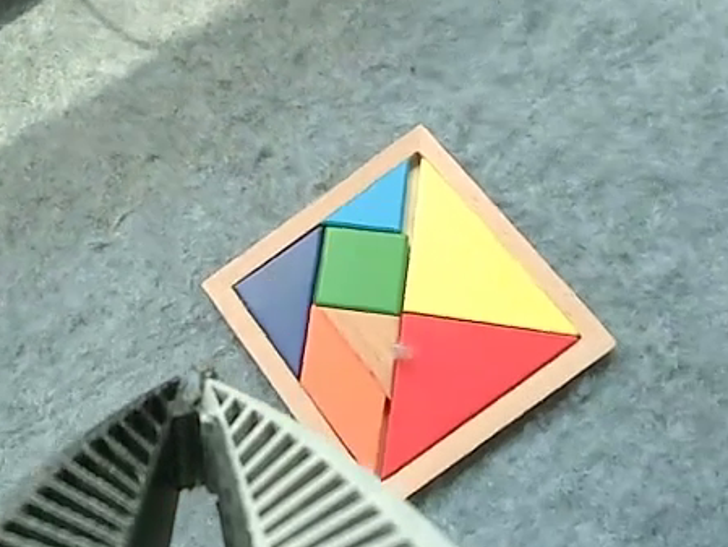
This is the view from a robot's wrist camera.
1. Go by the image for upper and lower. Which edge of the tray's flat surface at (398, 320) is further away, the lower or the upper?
upper
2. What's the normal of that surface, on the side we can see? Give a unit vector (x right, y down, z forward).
x=0.00, y=-0.27, z=-0.96
